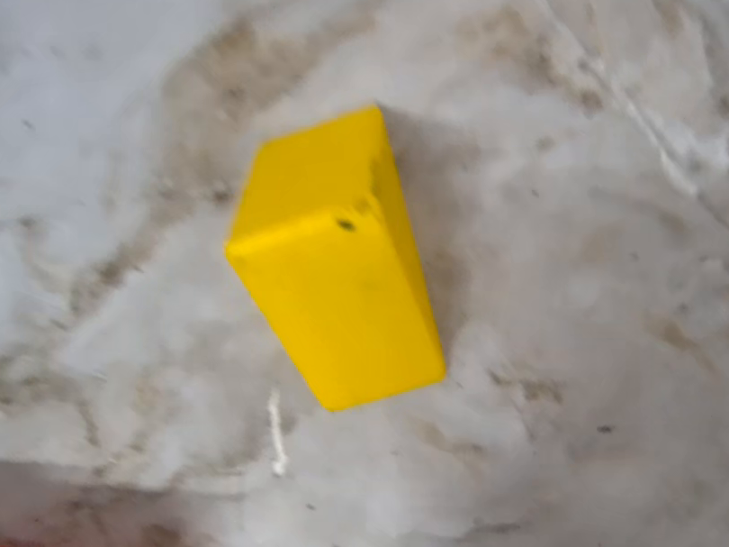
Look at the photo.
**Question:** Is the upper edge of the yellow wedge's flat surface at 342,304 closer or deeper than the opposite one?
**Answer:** Closer

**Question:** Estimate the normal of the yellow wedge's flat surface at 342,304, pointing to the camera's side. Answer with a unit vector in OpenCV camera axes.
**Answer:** (-0.06, 0.54, -0.84)

